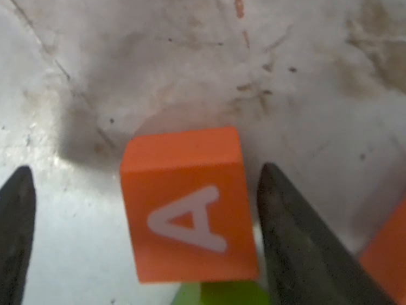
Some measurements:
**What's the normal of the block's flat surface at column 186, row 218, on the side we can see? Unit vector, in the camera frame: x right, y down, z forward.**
(0.00, 0.52, -0.86)

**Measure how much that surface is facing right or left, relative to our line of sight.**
left by 4°

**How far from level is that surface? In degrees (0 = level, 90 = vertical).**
1°

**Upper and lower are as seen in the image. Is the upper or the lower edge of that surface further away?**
lower

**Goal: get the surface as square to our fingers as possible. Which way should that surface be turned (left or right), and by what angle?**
turn it right by 8°

